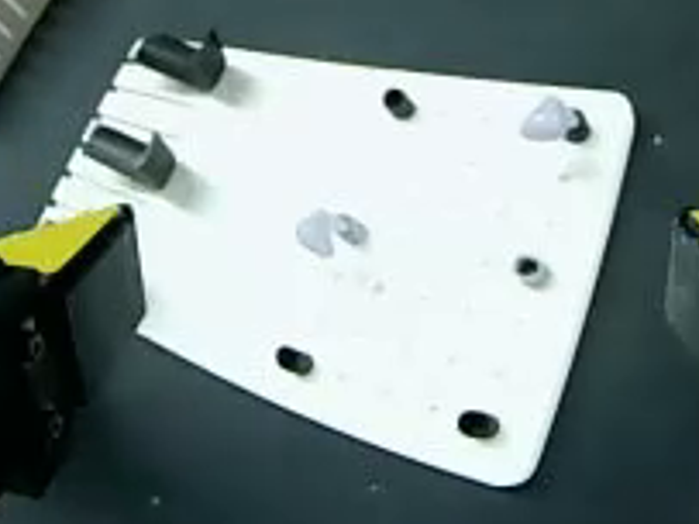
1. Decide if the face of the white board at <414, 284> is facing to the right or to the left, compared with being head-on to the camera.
Left.
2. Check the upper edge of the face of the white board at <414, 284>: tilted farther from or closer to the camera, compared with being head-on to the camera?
Farther.
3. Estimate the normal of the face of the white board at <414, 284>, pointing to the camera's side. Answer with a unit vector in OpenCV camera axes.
[-0.45, -0.30, -0.84]
